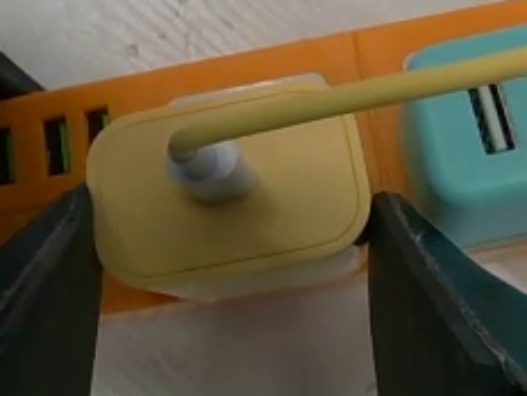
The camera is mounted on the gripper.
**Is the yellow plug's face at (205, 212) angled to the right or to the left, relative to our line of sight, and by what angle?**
left by 12 degrees

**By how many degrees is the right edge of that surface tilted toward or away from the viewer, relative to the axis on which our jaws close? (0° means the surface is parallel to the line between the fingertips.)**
toward by 9 degrees

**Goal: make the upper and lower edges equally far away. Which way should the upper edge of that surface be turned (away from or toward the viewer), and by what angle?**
turn it toward the viewer by 8 degrees

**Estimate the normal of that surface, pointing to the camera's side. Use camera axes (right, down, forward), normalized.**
x=-0.14, y=-0.14, z=-0.98

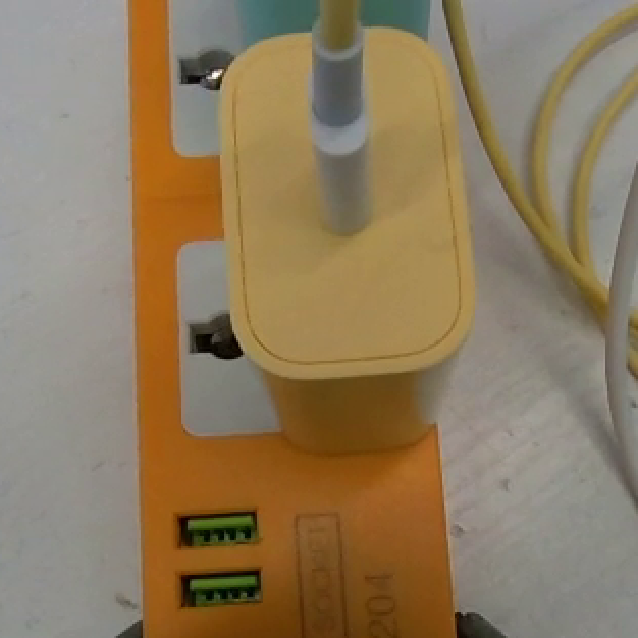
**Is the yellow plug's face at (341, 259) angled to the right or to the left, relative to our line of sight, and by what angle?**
left by 5 degrees

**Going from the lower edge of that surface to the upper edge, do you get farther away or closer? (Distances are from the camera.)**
farther away

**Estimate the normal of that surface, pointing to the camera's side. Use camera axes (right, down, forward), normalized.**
x=-0.11, y=-0.31, z=-0.94

